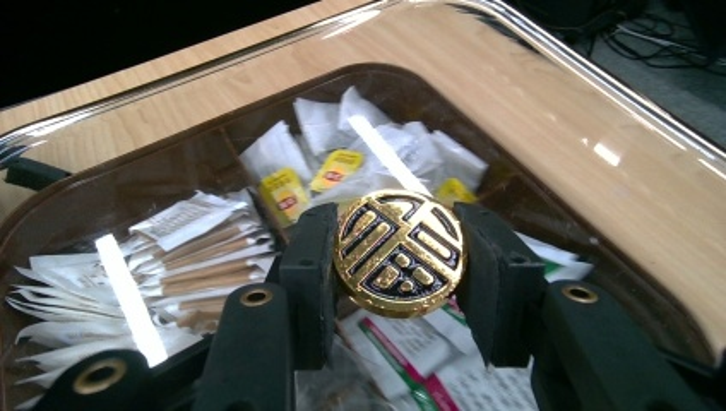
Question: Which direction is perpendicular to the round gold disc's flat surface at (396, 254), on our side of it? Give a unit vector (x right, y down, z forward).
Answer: x=-0.06, y=-0.54, z=-0.84

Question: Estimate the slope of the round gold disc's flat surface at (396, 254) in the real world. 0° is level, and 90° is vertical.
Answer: 3°

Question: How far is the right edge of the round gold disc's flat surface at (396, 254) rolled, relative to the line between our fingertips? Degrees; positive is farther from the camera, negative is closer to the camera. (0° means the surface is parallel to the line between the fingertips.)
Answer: -4

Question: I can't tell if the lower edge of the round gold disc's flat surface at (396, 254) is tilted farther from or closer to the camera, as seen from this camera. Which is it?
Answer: Closer to the camera

